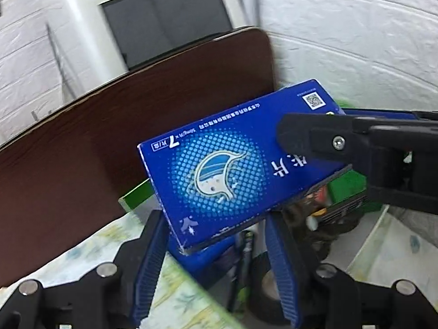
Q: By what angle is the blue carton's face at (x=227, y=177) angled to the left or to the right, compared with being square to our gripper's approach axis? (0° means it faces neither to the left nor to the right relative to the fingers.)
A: 1° to the right
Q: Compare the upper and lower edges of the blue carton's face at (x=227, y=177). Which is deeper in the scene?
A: the upper edge
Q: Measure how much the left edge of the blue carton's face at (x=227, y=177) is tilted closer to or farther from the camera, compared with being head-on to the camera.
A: 3° closer to the camera
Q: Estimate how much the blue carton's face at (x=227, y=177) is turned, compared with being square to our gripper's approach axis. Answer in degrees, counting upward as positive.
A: 42
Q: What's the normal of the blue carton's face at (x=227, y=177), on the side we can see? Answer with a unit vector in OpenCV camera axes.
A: x=0.02, y=-0.40, z=-0.92
